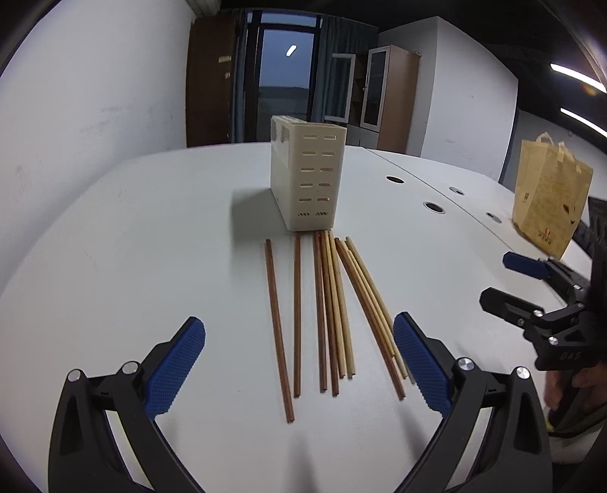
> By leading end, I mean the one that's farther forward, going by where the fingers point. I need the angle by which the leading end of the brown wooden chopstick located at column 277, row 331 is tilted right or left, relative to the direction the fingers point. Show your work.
Ends: upper column 267, row 239; lower column 290, row 422
Axis, lower to upper (right, down, forward): (-0.17, -0.61, 0.77)
Fingers: (-0.02, -0.23, 0.97)
Result: left by 10 degrees
